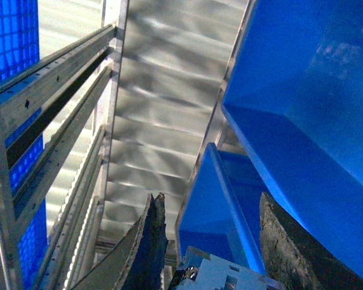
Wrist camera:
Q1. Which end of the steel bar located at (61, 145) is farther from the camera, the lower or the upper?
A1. upper

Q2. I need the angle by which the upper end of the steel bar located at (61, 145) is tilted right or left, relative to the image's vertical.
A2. right by 32 degrees

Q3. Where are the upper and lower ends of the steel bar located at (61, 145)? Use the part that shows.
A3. (109, 68) and (5, 237)

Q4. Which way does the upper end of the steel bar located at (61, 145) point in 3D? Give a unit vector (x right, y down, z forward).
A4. [-0.09, -0.52, 0.85]

